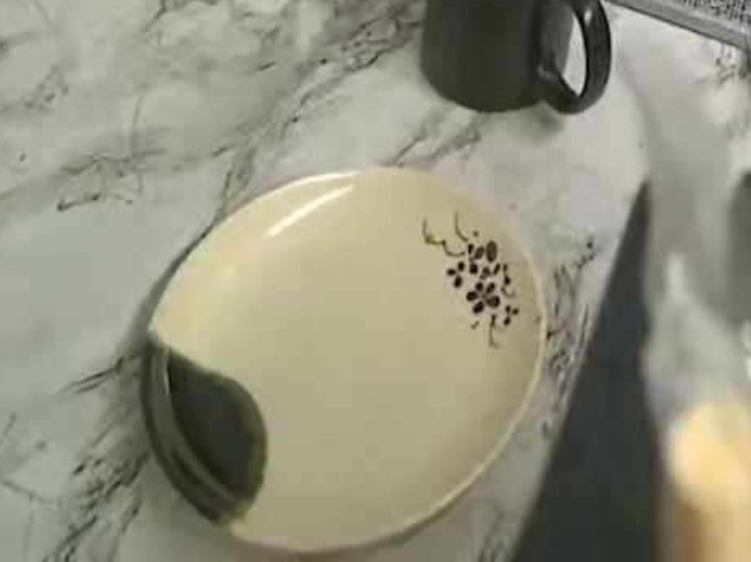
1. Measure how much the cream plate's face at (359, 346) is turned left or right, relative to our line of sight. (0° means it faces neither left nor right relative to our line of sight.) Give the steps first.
Normal (right, down, forward): [0.04, -0.62, -0.78]
Result: Right by 2°
